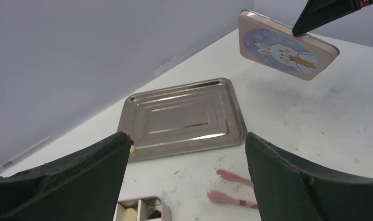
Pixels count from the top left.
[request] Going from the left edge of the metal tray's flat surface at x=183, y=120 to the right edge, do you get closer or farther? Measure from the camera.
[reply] Closer
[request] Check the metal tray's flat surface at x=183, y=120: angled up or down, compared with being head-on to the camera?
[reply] Up
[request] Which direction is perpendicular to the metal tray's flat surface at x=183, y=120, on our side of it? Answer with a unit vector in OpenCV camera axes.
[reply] [-0.20, -0.68, -0.70]
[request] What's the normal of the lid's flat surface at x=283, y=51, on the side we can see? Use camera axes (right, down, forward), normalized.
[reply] [-0.51, 0.84, -0.20]
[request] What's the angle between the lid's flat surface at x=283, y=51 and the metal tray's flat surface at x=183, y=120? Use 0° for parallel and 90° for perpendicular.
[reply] 71 deg
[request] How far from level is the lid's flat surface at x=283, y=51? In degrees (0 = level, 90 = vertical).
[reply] 71 deg
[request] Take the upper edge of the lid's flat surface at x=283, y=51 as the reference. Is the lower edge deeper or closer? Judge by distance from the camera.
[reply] Deeper
